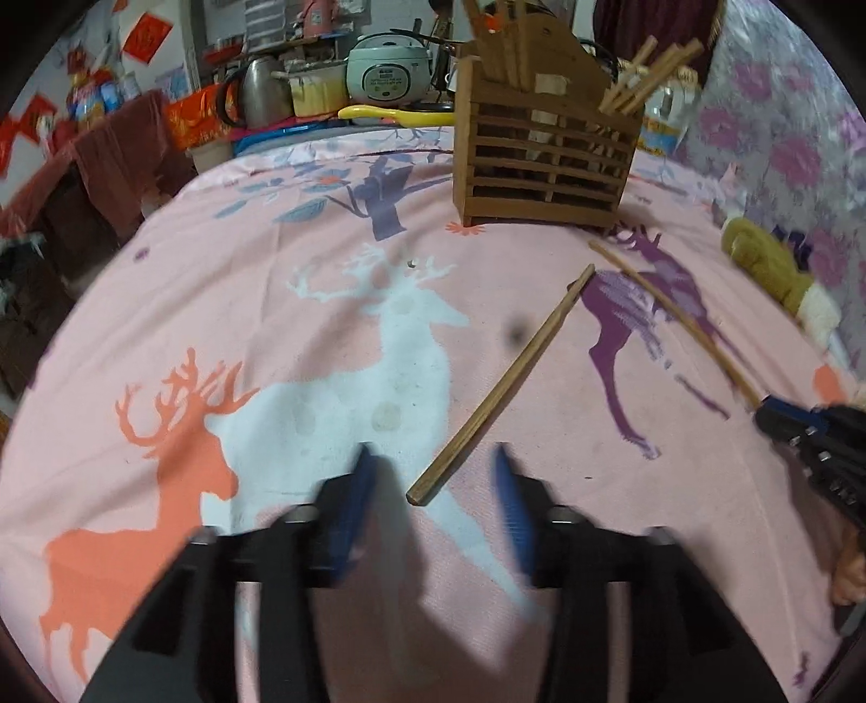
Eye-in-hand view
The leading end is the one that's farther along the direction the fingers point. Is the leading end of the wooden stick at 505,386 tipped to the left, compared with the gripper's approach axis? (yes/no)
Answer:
No.
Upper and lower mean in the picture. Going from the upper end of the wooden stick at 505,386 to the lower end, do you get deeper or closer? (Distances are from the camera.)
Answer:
Closer.
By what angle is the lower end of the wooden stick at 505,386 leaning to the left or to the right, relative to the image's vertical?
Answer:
Left by 38°.
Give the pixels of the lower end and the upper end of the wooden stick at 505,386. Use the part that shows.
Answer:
409,502 and 593,265
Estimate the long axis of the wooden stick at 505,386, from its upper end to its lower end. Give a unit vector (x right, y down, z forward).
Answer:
x=-0.62, y=0.59, z=-0.52
